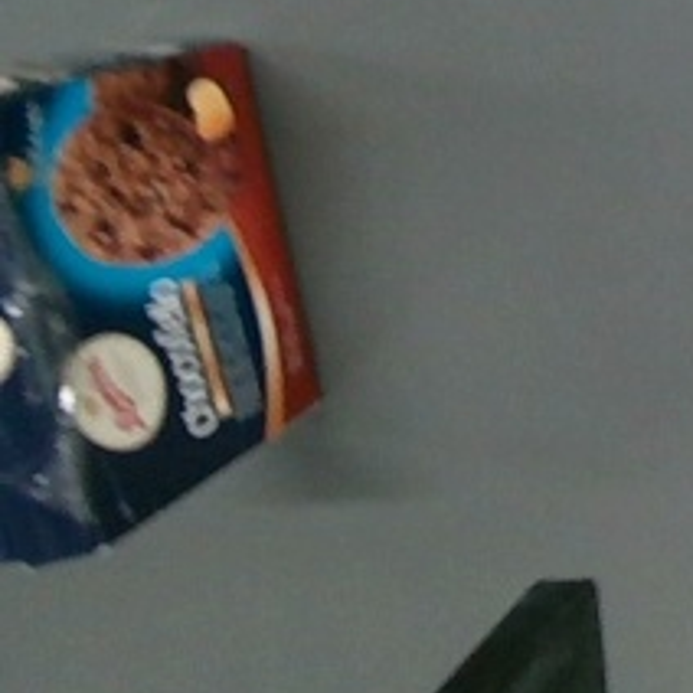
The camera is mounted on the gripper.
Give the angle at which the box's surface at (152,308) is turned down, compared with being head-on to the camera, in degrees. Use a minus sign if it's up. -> 1
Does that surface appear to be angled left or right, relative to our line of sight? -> Right.
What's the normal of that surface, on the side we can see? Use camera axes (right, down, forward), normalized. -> (0.81, 0.02, -0.58)
